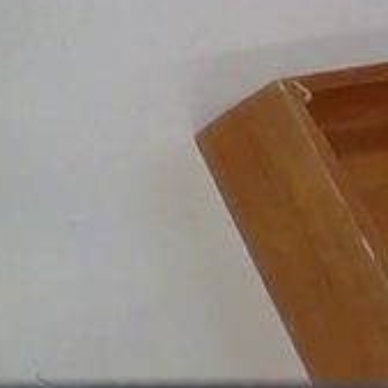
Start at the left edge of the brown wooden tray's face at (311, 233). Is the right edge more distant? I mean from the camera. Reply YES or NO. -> NO
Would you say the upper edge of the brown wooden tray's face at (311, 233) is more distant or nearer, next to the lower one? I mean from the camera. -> nearer
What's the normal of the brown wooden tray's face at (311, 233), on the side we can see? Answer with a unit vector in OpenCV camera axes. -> [-0.79, 0.18, -0.59]
